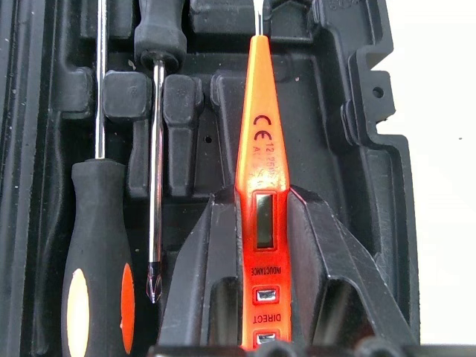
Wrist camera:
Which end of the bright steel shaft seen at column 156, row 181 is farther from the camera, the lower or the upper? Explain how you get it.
Ends: upper column 159, row 60; lower column 154, row 303
Axis, lower to upper (right, down, forward): (-0.01, -0.99, 0.13)
Result: upper
